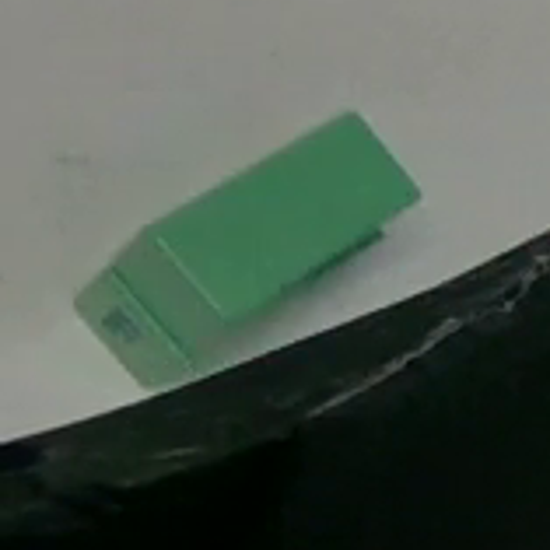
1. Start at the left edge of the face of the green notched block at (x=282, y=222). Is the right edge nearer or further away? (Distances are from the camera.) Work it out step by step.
Normal (right, down, forward): (0.32, -0.25, -0.91)
Result: further away
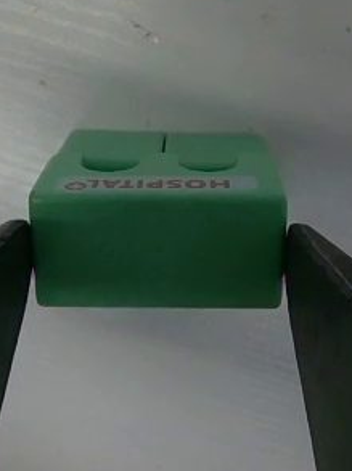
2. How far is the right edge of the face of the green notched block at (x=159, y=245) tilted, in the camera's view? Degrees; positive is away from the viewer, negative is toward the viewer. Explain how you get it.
Normal (right, down, forward): (-0.03, 0.40, -0.91)
Result: -4
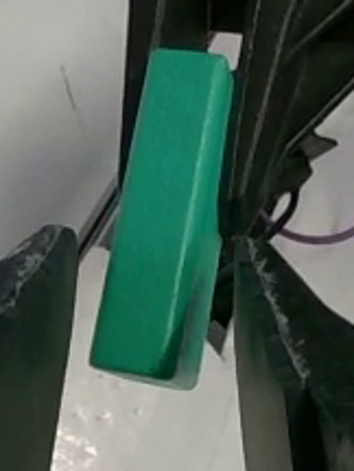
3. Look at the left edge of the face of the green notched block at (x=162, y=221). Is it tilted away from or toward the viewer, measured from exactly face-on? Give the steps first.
Normal (right, down, forward): (-0.15, -0.28, -0.95)
Result: away
